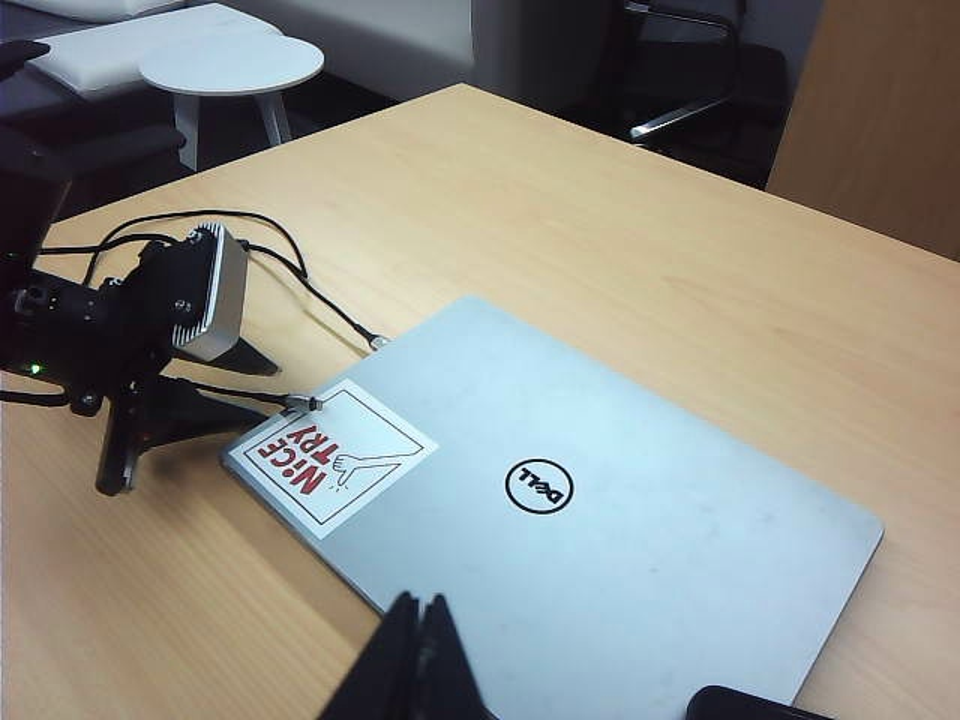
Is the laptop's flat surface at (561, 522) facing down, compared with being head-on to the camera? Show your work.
Normal (right, down, forward): [0.02, -0.75, -0.66]
Result: no
